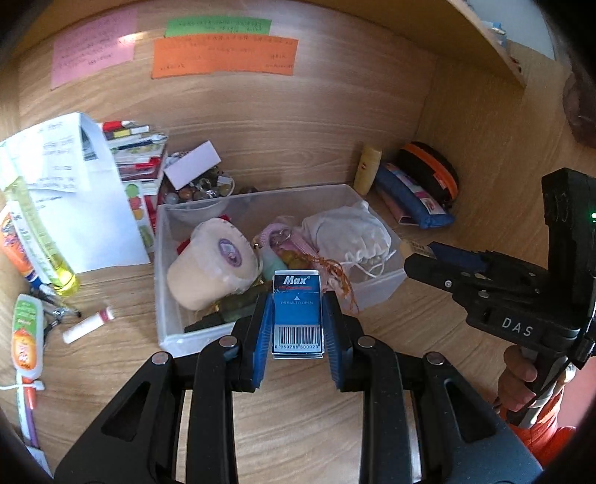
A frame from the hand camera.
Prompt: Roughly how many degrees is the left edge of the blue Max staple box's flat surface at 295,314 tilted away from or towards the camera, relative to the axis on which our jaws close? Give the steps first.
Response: Normal (right, down, forward): (0.02, -0.53, -0.85)
Line between the fingertips: (1.00, 0.01, 0.01)
Result: 0°

